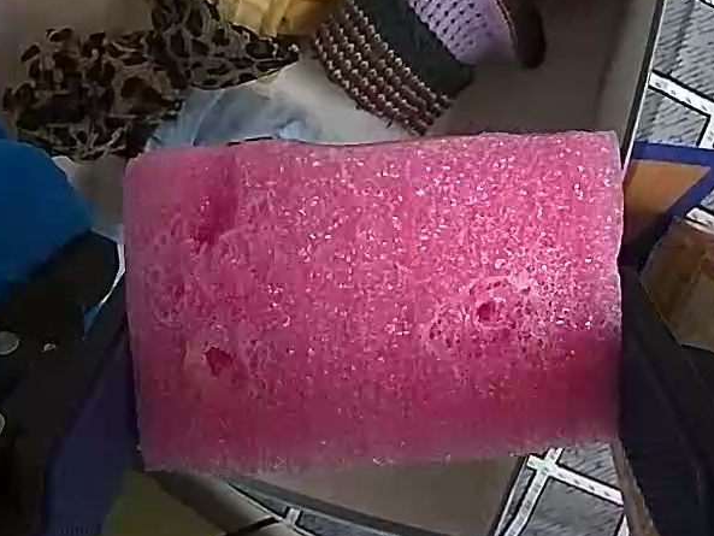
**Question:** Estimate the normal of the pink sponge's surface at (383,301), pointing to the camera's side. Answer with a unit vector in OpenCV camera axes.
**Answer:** (-0.02, 0.07, -1.00)

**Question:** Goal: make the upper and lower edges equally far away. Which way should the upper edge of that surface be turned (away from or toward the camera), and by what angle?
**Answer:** Turn it 7° away from the camera

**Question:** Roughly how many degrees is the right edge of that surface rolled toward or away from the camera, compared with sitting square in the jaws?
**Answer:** 1° away

